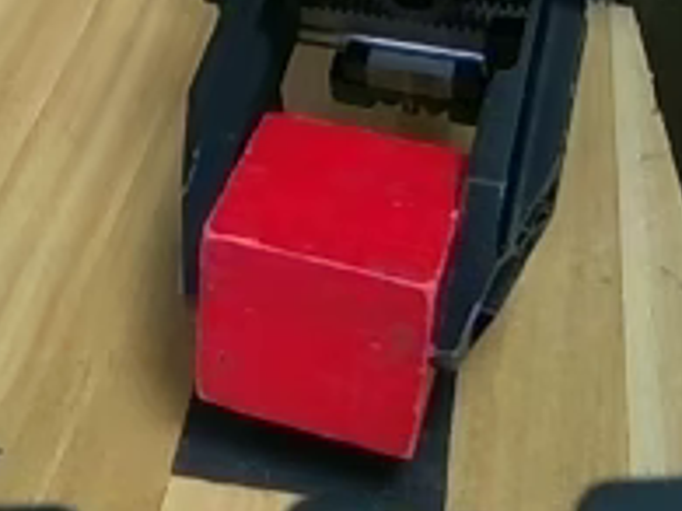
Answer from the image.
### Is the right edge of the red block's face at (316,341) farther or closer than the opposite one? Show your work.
Normal (right, down, forward): (-0.24, 0.63, -0.74)
Result: closer

